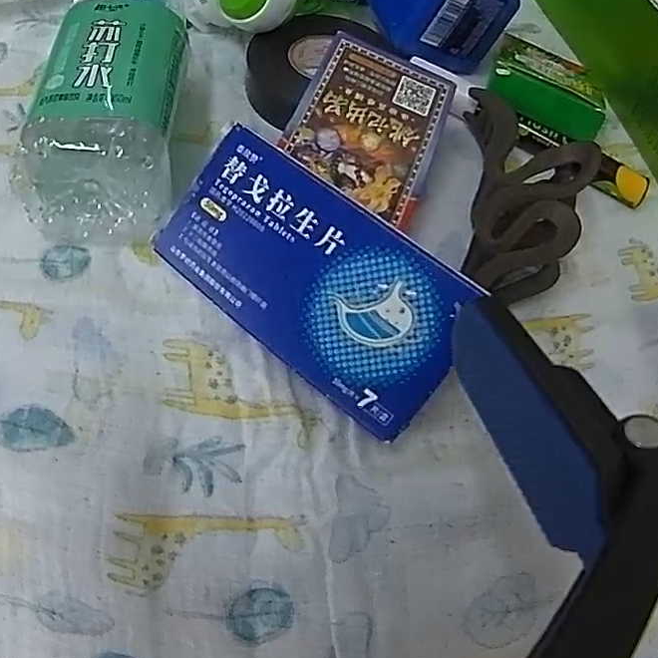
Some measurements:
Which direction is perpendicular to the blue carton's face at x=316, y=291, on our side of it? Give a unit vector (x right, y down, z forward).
x=-0.27, y=0.06, z=-0.96
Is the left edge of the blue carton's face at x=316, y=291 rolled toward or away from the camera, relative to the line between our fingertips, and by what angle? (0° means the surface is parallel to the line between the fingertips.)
away by 28°
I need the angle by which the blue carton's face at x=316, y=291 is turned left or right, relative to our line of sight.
left by 17°
